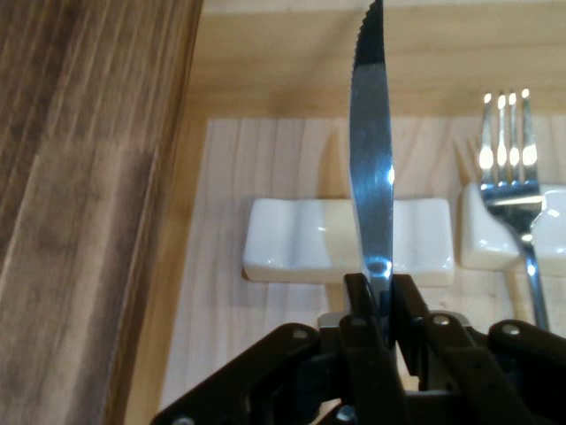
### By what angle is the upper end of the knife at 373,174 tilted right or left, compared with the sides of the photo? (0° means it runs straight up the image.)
2° left

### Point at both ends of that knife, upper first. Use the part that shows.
367,1 and 380,339

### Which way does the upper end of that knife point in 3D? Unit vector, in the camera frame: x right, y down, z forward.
(-0.05, -1.00, -0.05)

